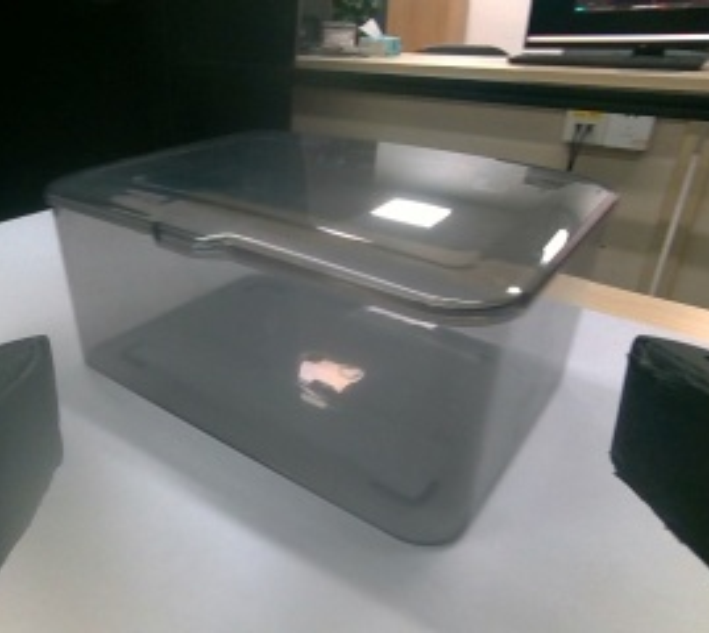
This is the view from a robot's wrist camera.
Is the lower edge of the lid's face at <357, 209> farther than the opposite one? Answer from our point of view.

No.

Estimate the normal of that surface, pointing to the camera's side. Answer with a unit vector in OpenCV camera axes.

x=0.05, y=-0.88, z=-0.48

